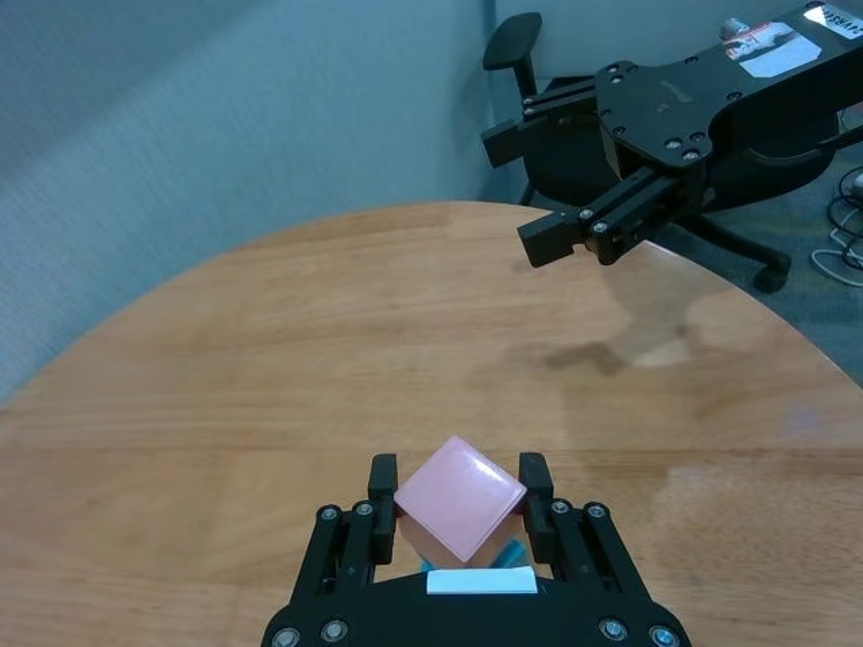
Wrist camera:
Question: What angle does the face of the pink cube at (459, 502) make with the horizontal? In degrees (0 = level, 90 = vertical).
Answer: 10 degrees

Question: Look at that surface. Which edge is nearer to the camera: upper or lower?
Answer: the lower edge

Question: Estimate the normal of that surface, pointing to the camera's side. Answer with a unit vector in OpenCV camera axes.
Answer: x=-0.06, y=-0.68, z=-0.73

